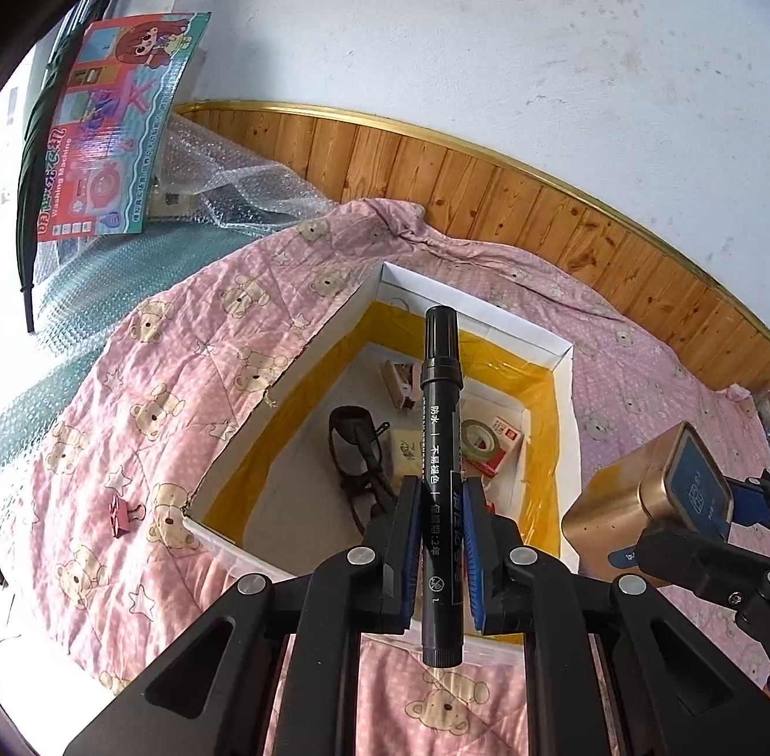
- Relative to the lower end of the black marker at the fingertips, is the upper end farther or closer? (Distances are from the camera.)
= farther
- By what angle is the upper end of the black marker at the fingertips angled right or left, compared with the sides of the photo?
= 0 deg
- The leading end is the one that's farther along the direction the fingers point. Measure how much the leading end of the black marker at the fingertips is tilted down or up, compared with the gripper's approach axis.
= up by 52 deg
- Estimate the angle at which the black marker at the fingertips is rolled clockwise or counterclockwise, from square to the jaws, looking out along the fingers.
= 0 deg
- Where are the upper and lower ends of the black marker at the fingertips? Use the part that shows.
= [440, 306] and [443, 667]
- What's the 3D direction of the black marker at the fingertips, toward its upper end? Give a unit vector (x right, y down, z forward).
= x=0.06, y=-0.91, z=0.42
